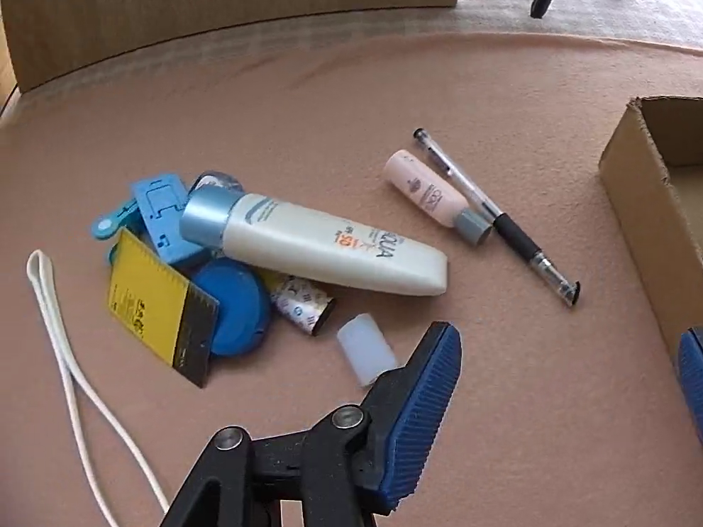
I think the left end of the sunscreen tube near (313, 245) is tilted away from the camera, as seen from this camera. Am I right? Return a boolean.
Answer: True
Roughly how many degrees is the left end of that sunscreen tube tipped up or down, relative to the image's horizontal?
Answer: Up by 15 deg.
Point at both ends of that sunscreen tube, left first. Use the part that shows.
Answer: (183, 207) and (448, 277)
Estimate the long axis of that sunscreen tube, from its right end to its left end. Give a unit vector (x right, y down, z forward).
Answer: (-0.97, -0.22, 0.09)
